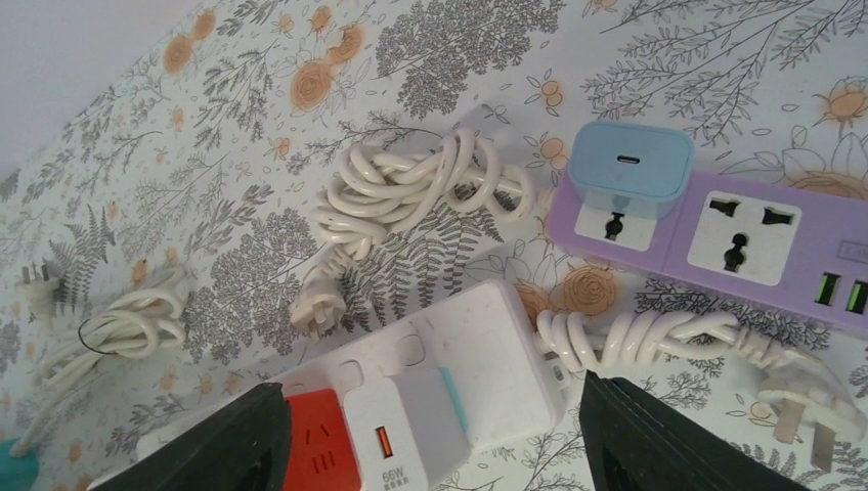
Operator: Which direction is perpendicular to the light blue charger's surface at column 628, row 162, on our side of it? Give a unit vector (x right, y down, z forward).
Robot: (-0.42, -0.10, -0.90)
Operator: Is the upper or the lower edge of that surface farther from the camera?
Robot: Upper
